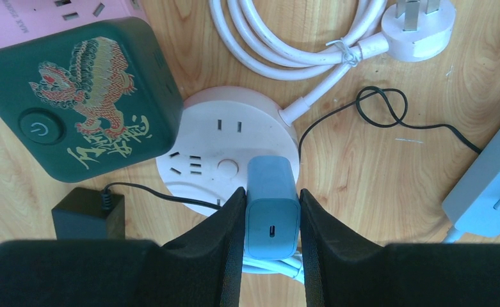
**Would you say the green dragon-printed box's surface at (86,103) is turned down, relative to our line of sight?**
Yes

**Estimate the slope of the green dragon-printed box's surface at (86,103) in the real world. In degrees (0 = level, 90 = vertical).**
13 degrees

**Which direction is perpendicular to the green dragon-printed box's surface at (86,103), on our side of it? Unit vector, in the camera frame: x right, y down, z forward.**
[0.14, 0.47, -0.87]

